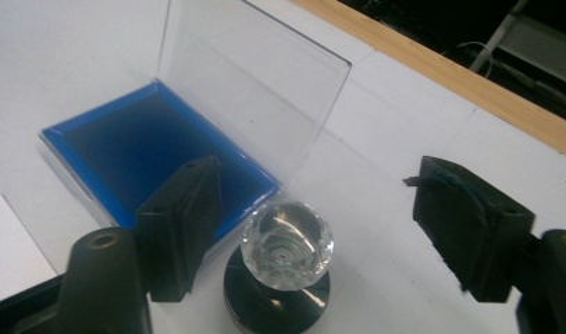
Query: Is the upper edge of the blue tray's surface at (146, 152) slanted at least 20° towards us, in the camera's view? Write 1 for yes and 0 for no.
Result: 0
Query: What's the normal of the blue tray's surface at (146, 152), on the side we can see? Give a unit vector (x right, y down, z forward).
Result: x=0.10, y=-0.60, z=-0.79
